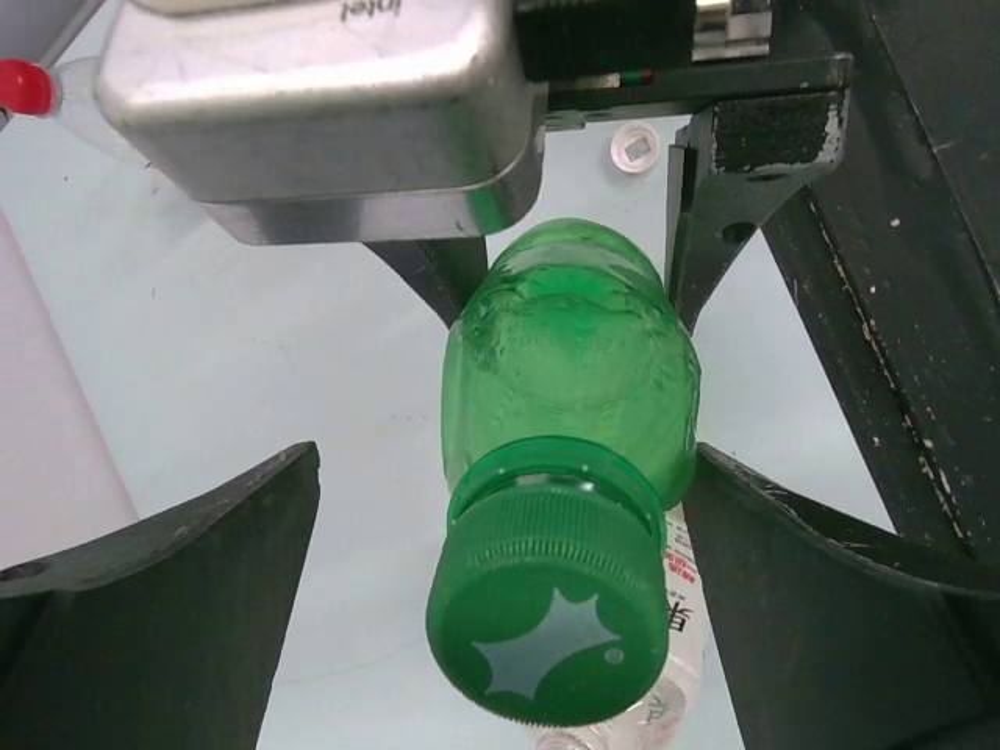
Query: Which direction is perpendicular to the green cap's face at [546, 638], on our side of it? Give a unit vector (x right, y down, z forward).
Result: [-0.05, 0.24, -0.97]
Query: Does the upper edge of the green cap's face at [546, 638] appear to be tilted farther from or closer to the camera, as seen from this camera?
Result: closer
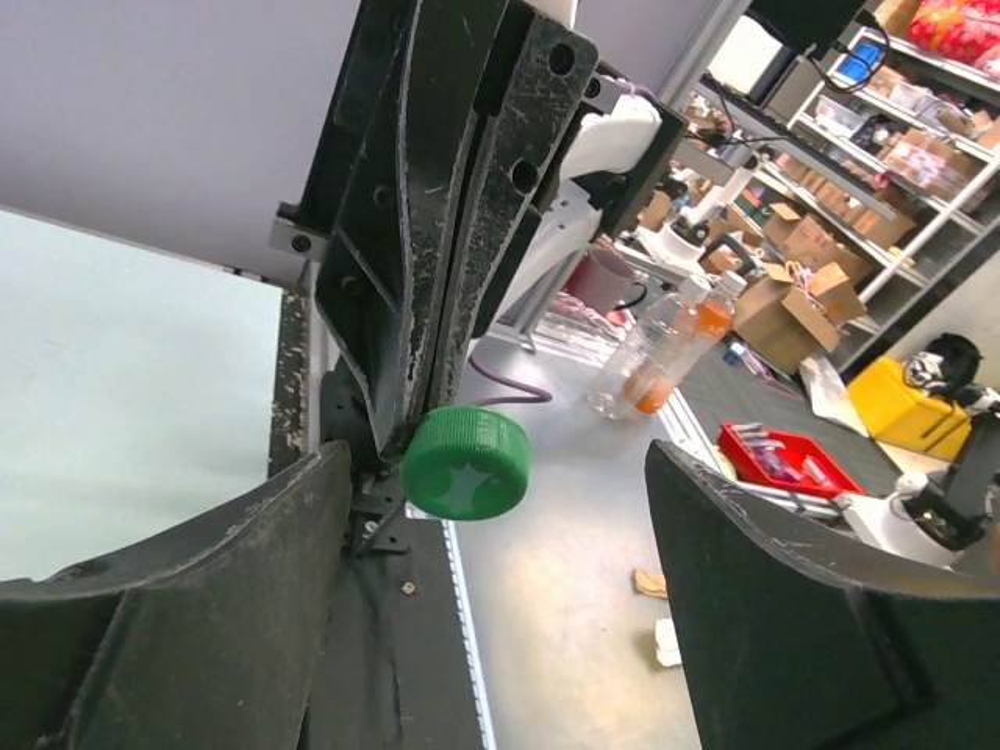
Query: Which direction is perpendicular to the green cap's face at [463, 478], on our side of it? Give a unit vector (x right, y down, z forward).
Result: [0.03, 0.55, -0.84]
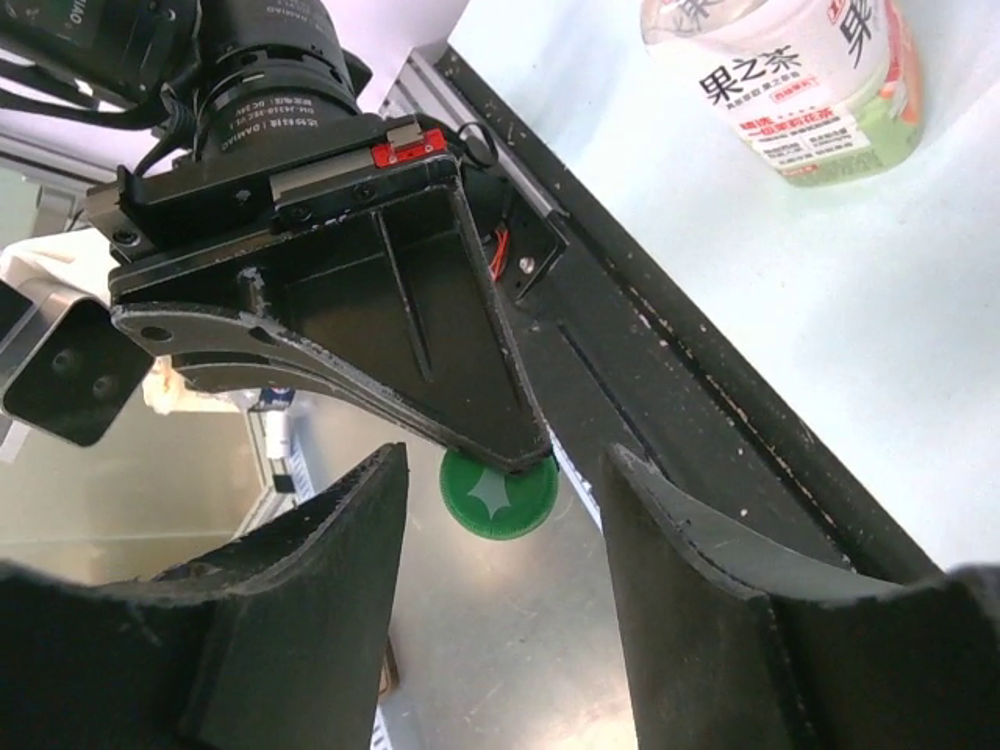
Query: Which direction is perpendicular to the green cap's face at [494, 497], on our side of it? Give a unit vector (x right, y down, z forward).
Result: [-0.06, -0.34, -0.94]
